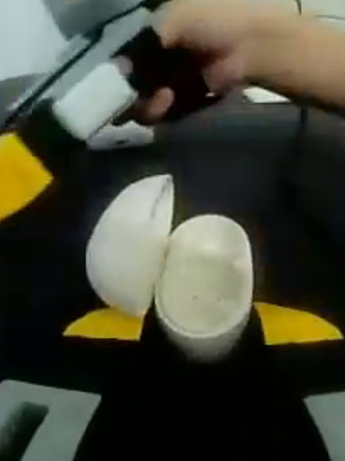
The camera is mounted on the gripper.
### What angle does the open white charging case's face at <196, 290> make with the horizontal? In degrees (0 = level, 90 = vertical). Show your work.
Normal (right, down, forward): x=0.06, y=-0.79, z=-0.61
Up: x=0.00, y=-0.84, z=-0.54
Result: 6°.

